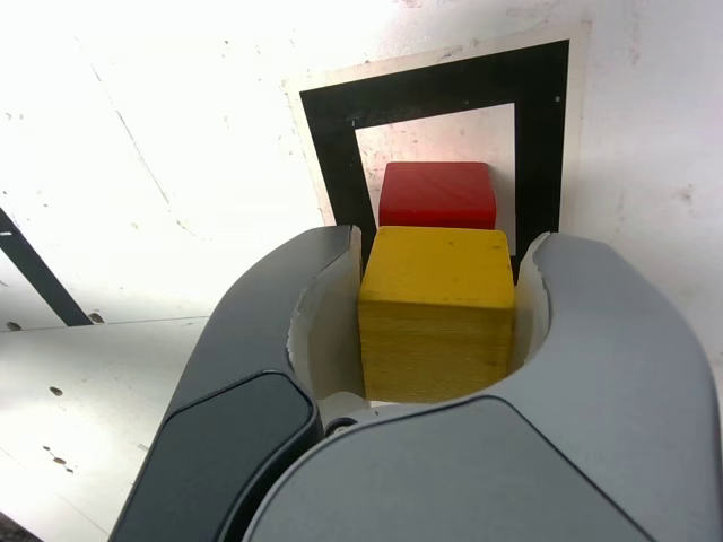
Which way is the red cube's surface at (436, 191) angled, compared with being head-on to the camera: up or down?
Up
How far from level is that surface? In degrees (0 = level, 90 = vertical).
88°
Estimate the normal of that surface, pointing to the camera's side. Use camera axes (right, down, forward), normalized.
x=-0.08, y=-0.77, z=-0.63
